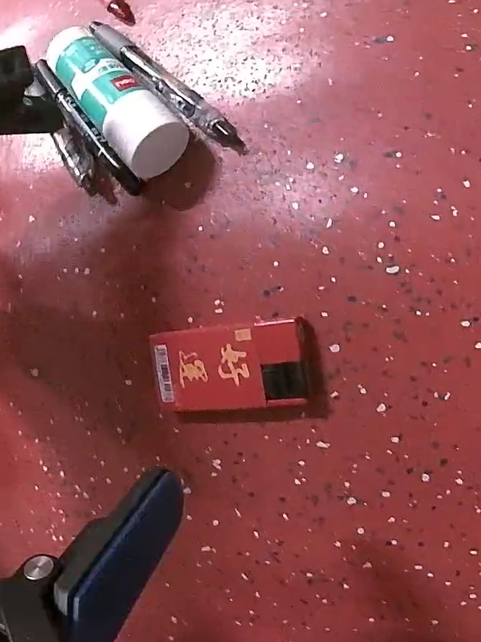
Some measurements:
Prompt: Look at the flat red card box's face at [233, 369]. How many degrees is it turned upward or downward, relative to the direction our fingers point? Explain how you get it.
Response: Normal (right, down, forward): [-0.40, 0.04, -0.92]
Fingers: [0.27, -0.21, 0.94]
Result: 10 deg upward

